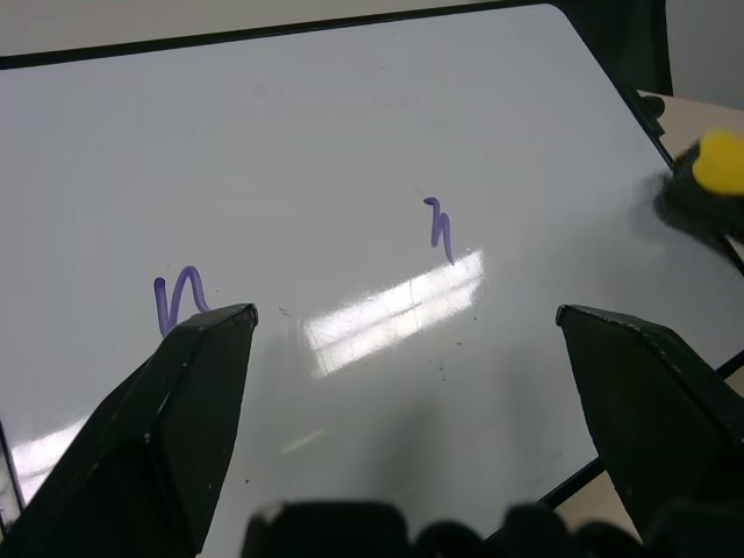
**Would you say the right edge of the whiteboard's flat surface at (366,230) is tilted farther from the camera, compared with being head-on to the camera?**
yep

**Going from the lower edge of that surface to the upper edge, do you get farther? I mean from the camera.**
yep

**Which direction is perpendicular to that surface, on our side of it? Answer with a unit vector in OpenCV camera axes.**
(0.28, -0.36, -0.89)

